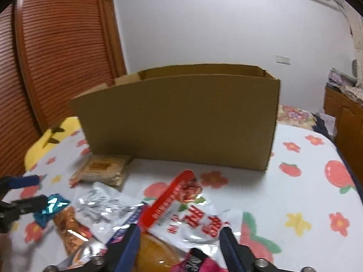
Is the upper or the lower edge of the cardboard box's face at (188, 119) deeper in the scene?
The lower edge.

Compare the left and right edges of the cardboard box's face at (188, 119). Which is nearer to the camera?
The right edge.

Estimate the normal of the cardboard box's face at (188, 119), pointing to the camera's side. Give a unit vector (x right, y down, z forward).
(-0.30, 0.49, -0.82)

